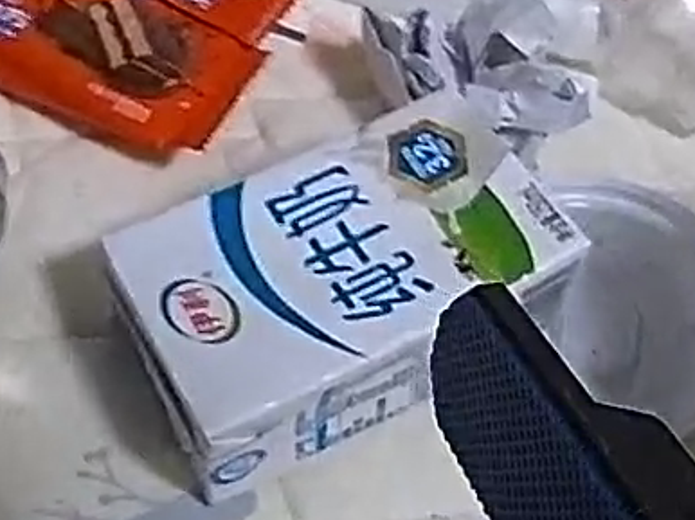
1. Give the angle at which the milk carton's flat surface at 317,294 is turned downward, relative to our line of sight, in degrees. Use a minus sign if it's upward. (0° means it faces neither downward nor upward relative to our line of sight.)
-34
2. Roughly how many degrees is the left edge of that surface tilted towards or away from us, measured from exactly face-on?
3 deg towards us
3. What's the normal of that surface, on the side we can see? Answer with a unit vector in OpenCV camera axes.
x=0.05, y=-0.58, z=-0.81
